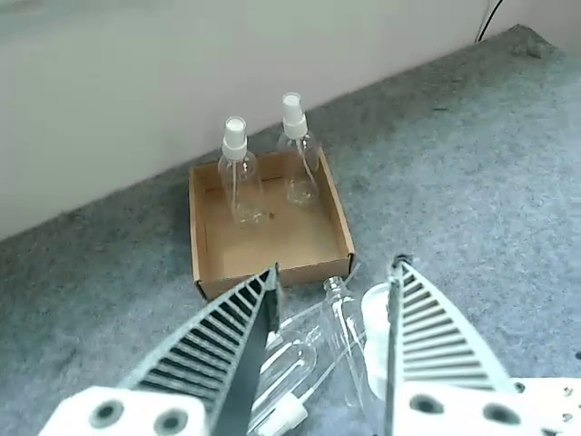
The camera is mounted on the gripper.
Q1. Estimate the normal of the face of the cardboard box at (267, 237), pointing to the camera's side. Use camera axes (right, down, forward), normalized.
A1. (-0.07, -0.55, -0.83)

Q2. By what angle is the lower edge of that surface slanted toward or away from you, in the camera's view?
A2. 31° toward

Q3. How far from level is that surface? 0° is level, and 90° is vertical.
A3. 1°

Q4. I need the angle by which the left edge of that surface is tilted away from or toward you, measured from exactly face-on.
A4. 8° away

